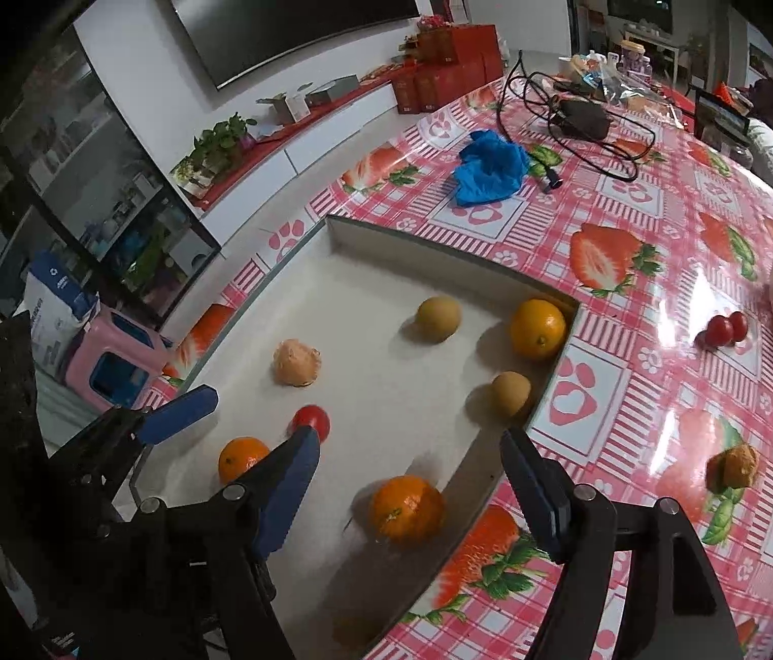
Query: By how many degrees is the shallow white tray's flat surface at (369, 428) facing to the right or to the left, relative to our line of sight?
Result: 19 degrees left
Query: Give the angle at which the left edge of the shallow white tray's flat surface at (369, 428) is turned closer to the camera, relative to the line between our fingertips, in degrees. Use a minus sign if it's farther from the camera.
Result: -12
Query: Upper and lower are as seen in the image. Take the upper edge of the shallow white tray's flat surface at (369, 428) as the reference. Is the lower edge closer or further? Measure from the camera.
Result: Closer
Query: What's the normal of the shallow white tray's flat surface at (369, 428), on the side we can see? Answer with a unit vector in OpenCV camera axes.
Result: (-0.26, -0.51, -0.82)
